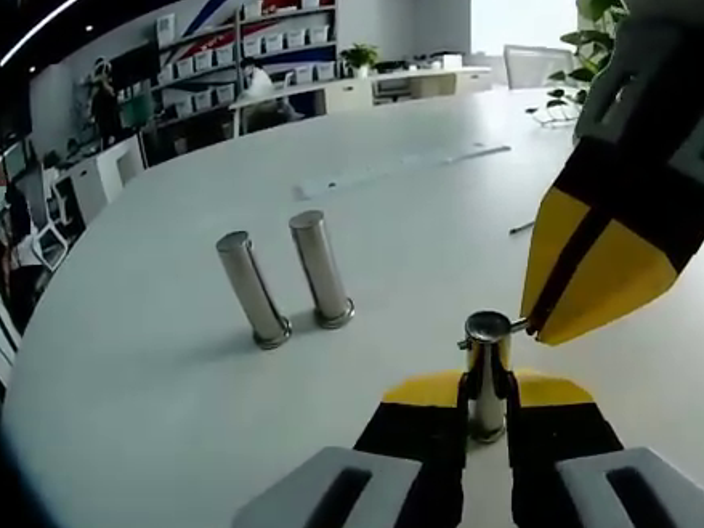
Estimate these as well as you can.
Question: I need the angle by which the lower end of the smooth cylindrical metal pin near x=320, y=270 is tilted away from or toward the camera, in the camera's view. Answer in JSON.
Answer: {"direction": "away", "degrees": 33}

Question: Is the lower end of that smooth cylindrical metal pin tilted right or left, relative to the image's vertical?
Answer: right

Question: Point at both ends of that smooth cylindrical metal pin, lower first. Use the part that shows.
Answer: x=340, y=327 and x=303, y=212

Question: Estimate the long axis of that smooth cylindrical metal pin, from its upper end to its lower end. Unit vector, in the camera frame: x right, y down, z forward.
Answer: x=0.22, y=0.82, z=0.54

